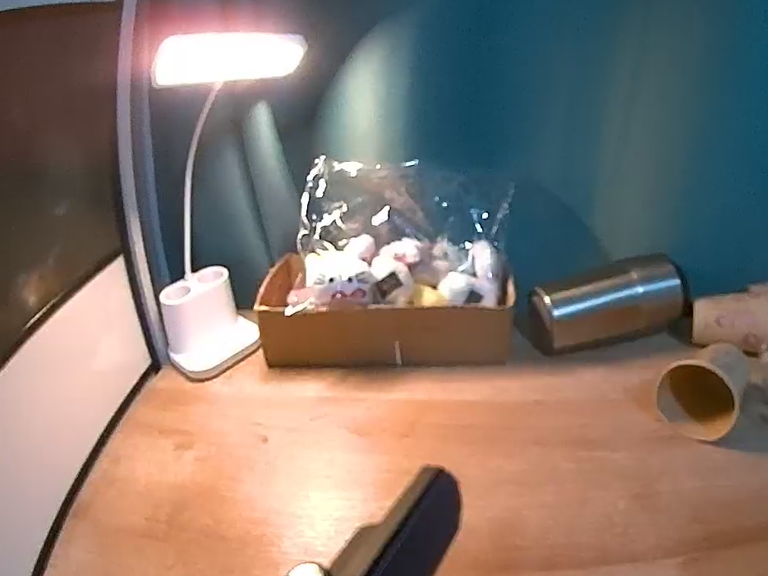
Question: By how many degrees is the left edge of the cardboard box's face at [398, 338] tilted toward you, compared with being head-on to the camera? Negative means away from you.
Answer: -5

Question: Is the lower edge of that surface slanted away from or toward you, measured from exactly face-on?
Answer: Away from me.

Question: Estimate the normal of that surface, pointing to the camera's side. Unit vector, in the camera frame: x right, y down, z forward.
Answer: (-0.11, 0.48, -0.87)

